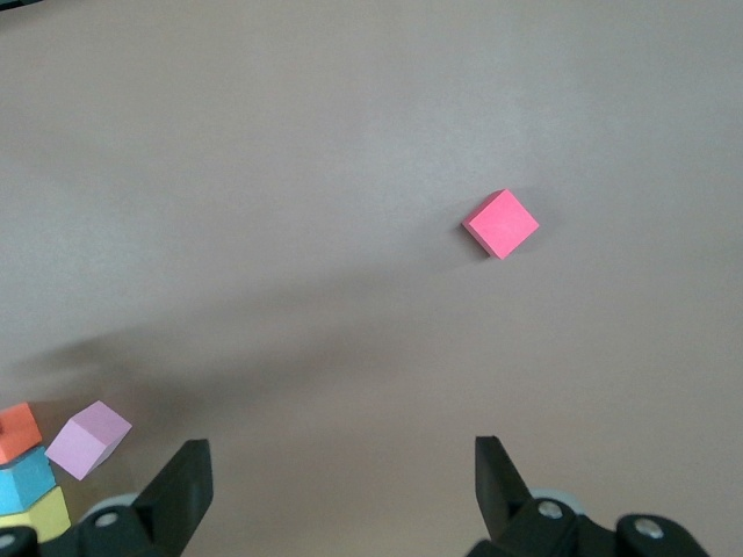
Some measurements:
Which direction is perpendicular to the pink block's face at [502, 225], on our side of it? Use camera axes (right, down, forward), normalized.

(-0.09, 0.08, -0.99)

